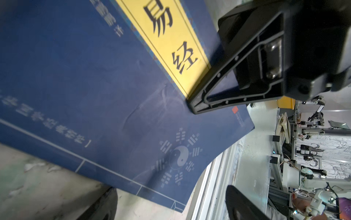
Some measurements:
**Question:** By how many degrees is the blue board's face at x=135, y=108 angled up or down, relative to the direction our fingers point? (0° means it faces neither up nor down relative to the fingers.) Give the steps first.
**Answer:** Normal (right, down, forward): (0.48, 0.25, -0.84)
Fingers: (-0.05, -0.38, 0.92)
Result: 6° up.

